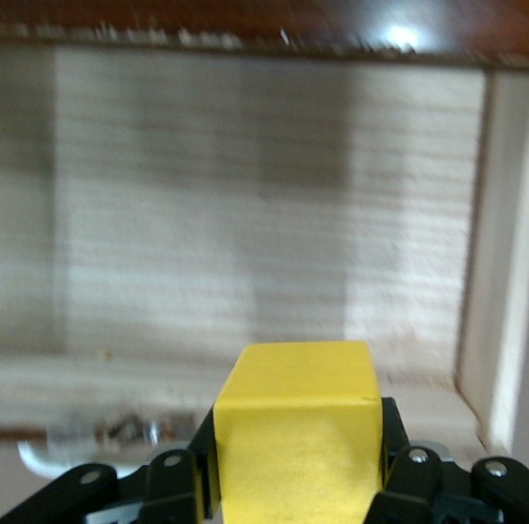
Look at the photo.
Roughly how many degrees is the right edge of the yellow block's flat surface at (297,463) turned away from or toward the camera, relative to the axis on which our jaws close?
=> 1° away.
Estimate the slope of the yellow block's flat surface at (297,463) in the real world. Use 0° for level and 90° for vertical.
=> 2°.
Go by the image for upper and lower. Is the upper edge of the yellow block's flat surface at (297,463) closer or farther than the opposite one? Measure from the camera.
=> Closer.
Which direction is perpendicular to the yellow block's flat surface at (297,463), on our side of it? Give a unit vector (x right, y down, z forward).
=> [-0.13, 0.11, -0.99]
